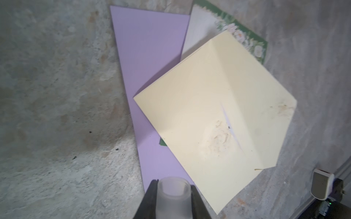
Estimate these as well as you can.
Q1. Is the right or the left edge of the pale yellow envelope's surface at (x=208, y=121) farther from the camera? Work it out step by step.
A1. Normal (right, down, forward): x=0.35, y=0.14, z=-0.93
Result: right

